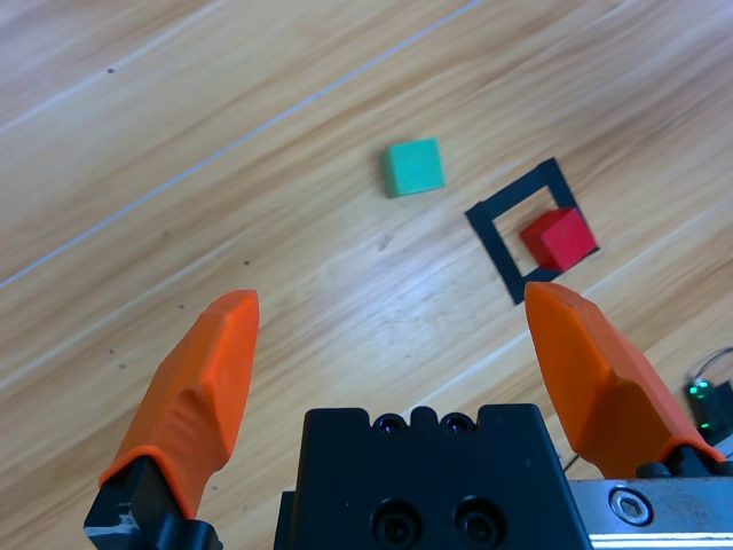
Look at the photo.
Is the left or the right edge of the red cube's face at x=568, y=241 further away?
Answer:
The right edge.
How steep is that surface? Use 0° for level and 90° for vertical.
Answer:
1°.
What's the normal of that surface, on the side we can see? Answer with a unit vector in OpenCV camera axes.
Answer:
(0.16, 0.09, -0.98)
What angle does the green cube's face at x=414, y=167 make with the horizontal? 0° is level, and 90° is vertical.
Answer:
1°.
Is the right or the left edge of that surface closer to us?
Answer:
The left edge.
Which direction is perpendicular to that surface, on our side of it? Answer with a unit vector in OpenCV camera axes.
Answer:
(0.13, 0.09, -0.99)
